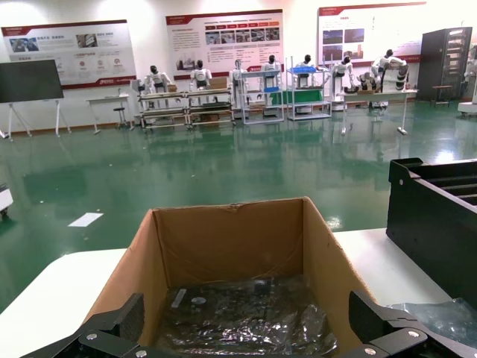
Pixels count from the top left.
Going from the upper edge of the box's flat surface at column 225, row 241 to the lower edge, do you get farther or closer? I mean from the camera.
Farther

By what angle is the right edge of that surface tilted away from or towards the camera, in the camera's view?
2° towards the camera

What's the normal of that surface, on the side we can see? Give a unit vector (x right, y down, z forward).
(0.00, 0.30, -0.95)

